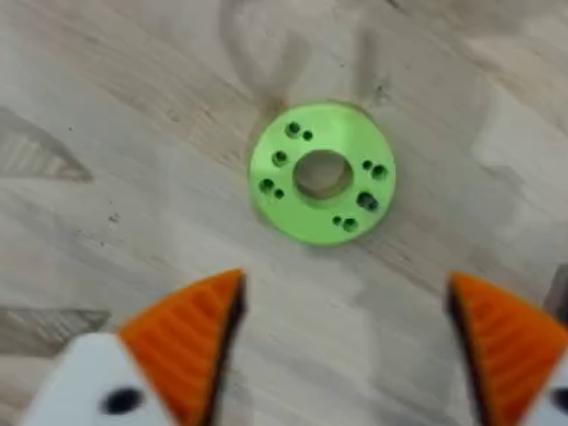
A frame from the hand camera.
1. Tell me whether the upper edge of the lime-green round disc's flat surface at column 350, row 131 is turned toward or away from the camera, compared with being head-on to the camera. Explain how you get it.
Normal (right, down, forward): (-0.05, 0.36, -0.93)
Result: toward
